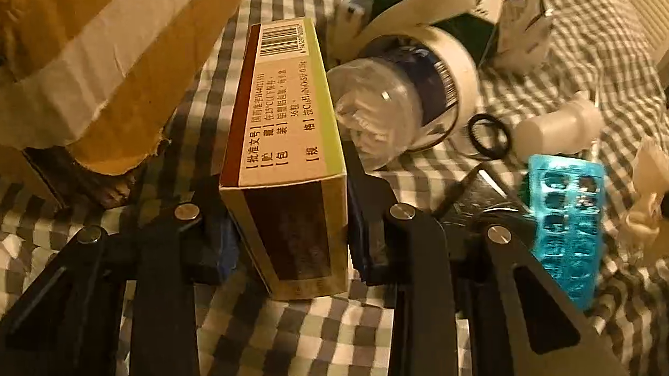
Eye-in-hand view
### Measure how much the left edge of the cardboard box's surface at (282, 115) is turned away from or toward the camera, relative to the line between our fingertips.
8 degrees away

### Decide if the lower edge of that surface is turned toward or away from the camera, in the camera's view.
toward

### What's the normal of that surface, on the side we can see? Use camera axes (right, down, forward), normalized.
(-0.04, -0.62, -0.78)

